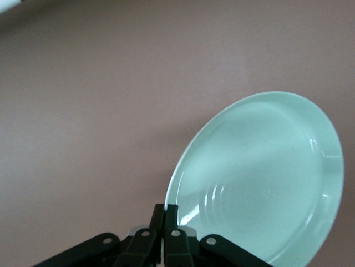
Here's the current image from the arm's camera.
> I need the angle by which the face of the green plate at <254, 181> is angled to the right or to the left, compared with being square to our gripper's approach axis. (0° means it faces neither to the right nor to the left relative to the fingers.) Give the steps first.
Normal (right, down, forward): (0.11, 0.21, -0.97)
Fingers: (0.01, -0.08, 1.00)
Result: To the right by 7 degrees.
